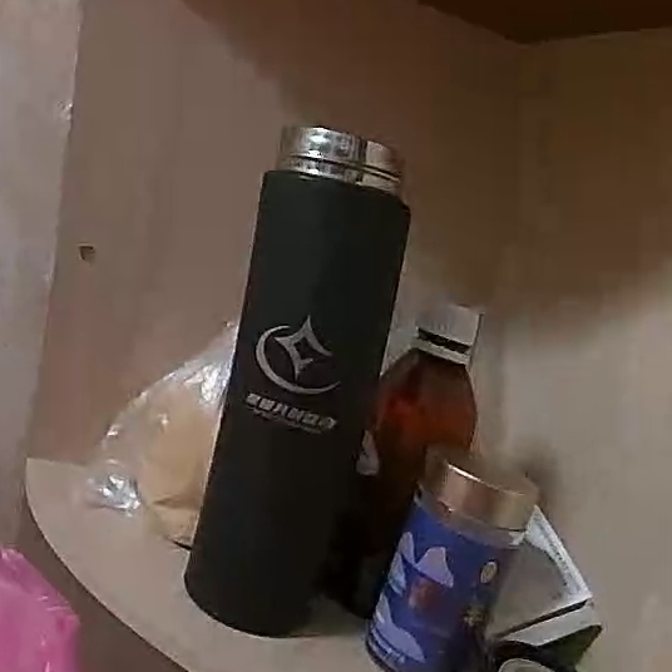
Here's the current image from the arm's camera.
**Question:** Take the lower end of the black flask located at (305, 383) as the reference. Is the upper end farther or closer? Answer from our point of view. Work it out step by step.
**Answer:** Ends: upper (352, 134); lower (234, 629)
Axis, lower to upper (right, down, forward): (0.25, -0.96, -0.11)
Result: Closer.

